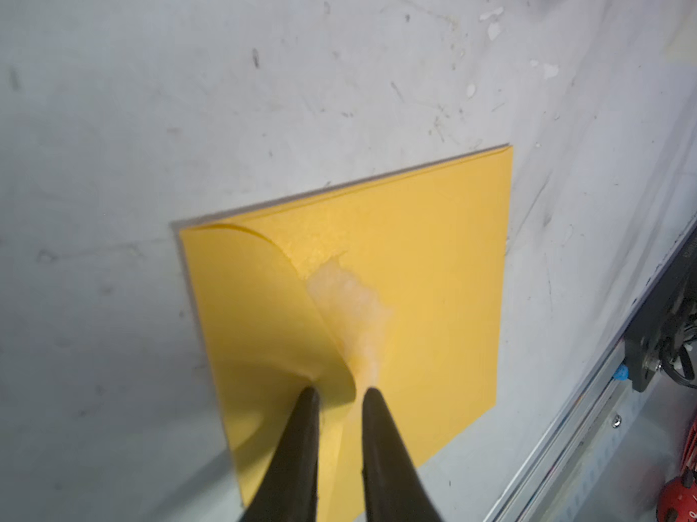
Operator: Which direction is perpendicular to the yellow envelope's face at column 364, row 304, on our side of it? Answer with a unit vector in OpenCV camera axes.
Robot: (0.54, 0.33, -0.78)
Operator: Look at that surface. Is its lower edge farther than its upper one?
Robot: yes
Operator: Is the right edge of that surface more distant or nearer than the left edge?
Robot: more distant
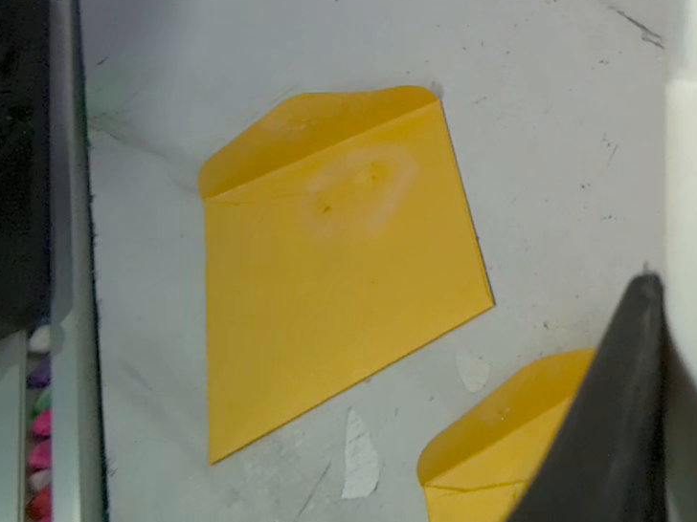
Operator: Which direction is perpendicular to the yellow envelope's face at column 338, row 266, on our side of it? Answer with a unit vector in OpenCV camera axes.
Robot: (-0.39, -0.33, -0.86)
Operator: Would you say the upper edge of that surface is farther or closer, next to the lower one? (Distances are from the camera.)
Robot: farther
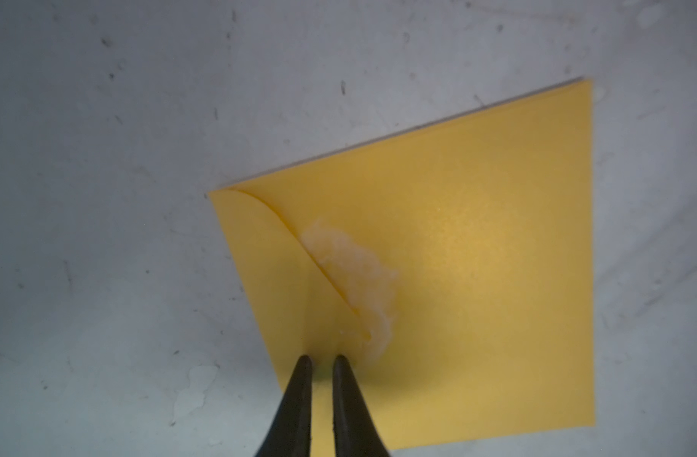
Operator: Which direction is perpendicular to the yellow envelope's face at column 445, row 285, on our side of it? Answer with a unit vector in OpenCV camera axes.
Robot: (0.00, 0.27, -0.96)
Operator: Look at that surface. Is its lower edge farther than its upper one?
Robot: yes
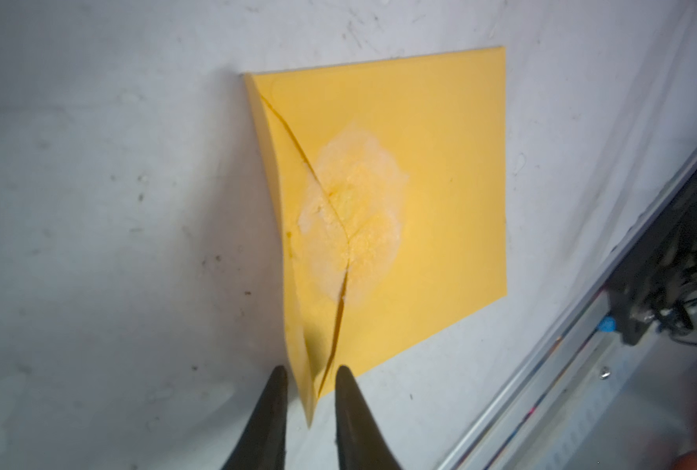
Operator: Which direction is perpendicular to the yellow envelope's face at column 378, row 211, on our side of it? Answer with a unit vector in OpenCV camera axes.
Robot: (0.51, 0.20, -0.84)
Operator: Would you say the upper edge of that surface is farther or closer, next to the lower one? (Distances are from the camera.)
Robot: closer
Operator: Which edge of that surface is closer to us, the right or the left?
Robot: left
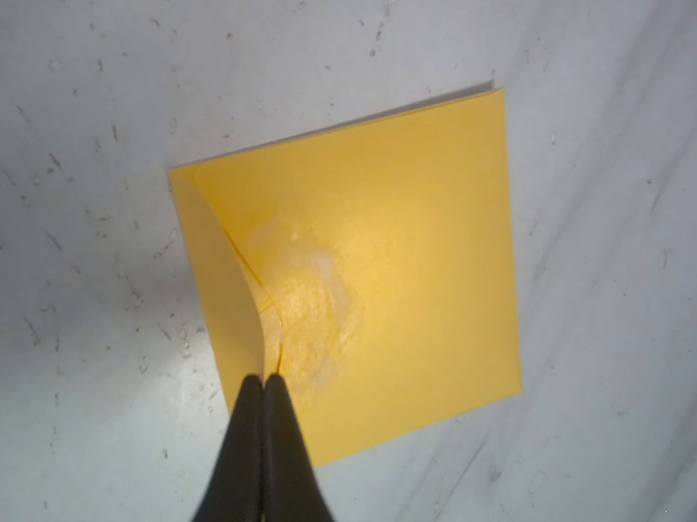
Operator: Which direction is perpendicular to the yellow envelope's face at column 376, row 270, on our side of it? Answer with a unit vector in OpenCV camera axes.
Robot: (0.39, 0.33, -0.86)
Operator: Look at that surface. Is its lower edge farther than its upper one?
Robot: yes
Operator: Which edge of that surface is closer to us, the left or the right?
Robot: left
